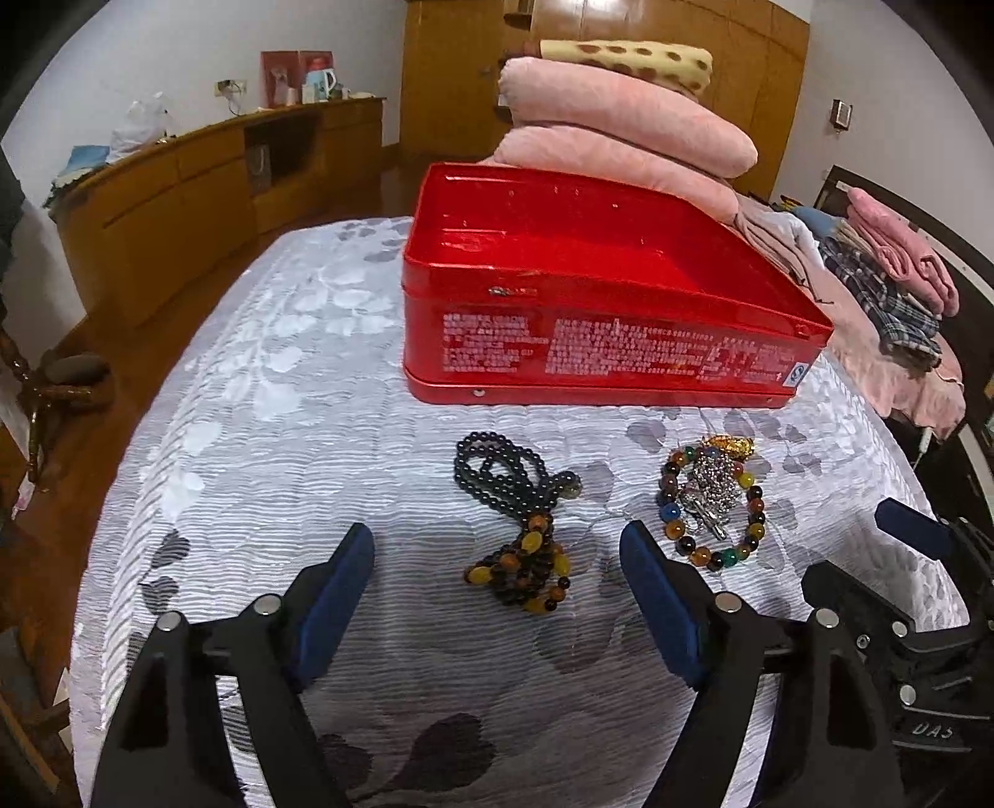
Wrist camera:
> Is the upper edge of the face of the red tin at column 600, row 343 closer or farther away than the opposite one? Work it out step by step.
Normal (right, down, forward): [0.10, 0.71, -0.70]
Result: Closer
